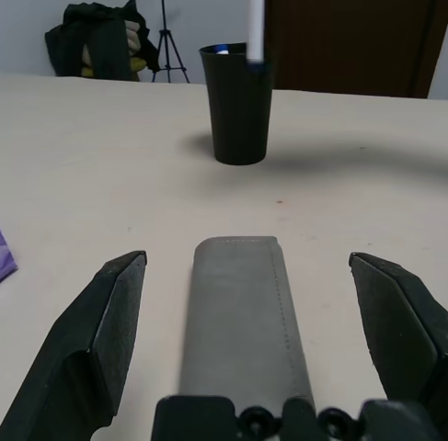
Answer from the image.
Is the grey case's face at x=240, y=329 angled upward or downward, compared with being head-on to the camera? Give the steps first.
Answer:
Normal (right, down, forward): x=-0.03, y=-0.83, z=-0.56
Result: Upward
